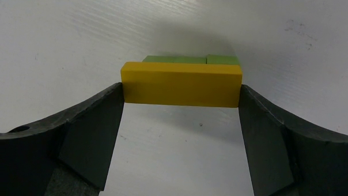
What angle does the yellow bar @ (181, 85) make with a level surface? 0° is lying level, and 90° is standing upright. 1 degree
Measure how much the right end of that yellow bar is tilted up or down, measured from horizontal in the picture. 0 degrees
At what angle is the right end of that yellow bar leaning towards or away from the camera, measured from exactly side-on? towards by 7 degrees
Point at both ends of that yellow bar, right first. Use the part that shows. (241, 85) and (120, 84)
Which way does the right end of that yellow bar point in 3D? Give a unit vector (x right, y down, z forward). (0.99, 0.01, -0.14)
